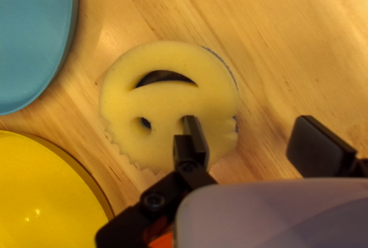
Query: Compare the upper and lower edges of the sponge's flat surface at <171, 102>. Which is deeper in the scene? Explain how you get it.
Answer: Normal (right, down, forward): (-0.14, 0.36, -0.92)
Result: lower
